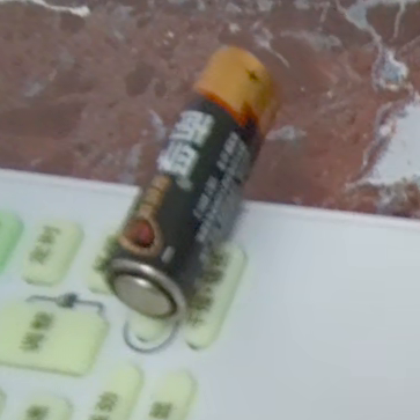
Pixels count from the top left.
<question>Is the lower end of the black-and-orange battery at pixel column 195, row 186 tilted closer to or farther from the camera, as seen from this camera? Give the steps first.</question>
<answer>Ends: lower column 134, row 310; upper column 257, row 58
Axis, upper to lower (right, down, forward): (-0.38, 0.69, -0.61)
Result: Closer</answer>
